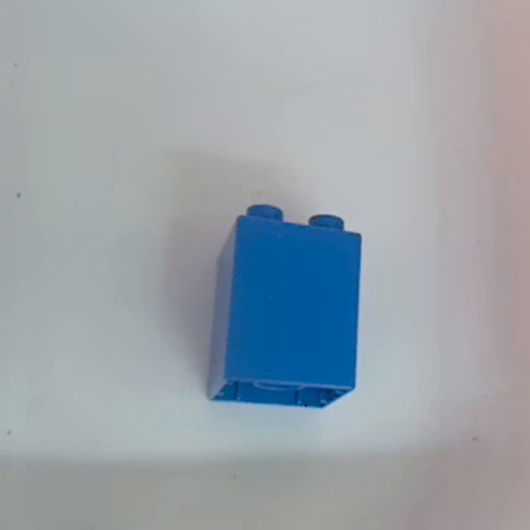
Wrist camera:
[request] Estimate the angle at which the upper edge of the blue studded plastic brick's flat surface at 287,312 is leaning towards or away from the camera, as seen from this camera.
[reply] 13 degrees away
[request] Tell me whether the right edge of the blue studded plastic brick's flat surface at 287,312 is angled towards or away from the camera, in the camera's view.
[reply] away
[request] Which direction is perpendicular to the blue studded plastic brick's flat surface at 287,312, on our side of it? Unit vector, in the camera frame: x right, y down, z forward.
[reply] (0.16, -0.27, -0.95)
